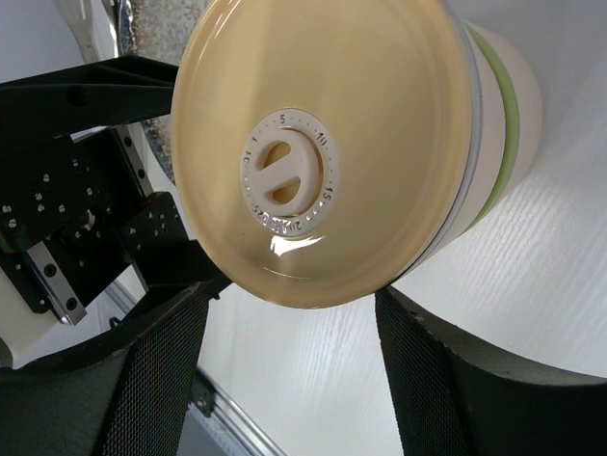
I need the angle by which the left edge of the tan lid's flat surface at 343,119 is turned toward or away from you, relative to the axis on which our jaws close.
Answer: 36 degrees away
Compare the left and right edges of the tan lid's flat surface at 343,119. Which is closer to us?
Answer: right
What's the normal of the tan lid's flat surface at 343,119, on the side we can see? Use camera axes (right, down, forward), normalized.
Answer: [-0.57, 0.17, -0.80]
